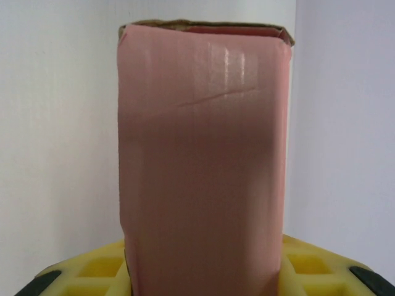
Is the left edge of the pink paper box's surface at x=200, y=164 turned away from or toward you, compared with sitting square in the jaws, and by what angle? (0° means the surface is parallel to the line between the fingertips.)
1° toward.
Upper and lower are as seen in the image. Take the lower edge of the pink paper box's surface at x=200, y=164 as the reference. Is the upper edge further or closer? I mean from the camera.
Closer.
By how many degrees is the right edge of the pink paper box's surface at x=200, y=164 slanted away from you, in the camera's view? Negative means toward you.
1
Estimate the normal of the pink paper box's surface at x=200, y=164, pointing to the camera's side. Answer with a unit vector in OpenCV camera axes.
(0.00, 0.13, -0.99)
